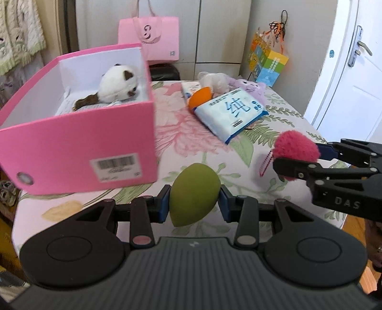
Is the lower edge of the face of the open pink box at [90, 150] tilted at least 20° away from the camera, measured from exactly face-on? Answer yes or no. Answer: Yes.
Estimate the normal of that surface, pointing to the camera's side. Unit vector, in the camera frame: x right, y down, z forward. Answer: (0.28, 0.71, -0.64)
